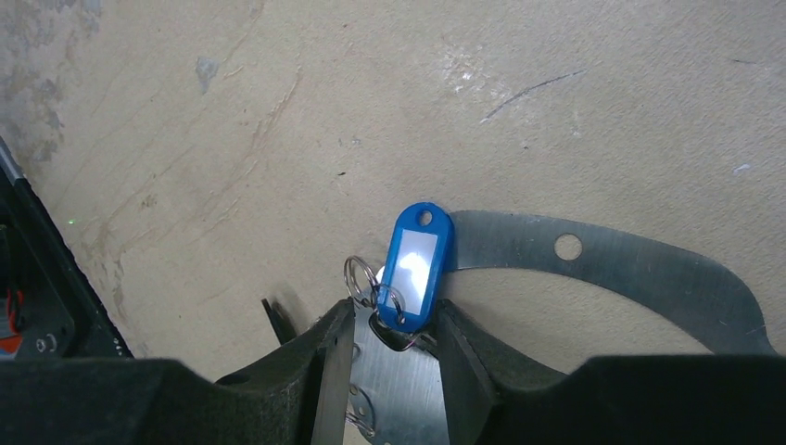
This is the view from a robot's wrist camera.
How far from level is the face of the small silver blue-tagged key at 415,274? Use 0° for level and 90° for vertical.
12 degrees
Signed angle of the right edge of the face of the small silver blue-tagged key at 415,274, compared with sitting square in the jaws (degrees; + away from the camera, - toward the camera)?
-21
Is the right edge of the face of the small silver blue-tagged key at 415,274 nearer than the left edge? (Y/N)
Y
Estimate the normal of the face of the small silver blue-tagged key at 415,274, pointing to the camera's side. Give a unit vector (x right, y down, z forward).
[-0.37, -0.10, -0.92]
